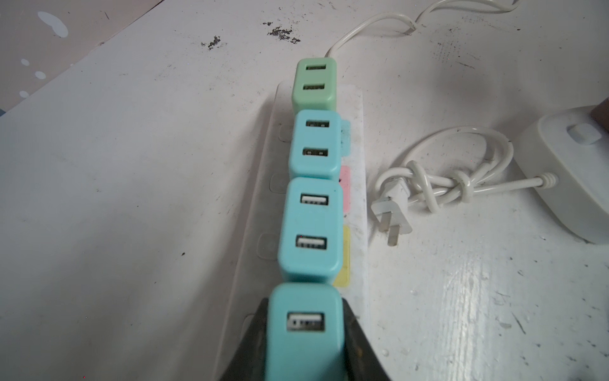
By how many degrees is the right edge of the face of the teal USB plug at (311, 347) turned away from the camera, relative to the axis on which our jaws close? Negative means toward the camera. -1
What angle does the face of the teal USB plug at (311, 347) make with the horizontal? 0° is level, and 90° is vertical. 3 degrees
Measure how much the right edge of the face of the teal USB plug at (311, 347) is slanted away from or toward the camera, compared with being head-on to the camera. 2 degrees away
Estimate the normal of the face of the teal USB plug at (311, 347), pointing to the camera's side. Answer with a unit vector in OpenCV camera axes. x=0.00, y=-0.41, z=-0.91
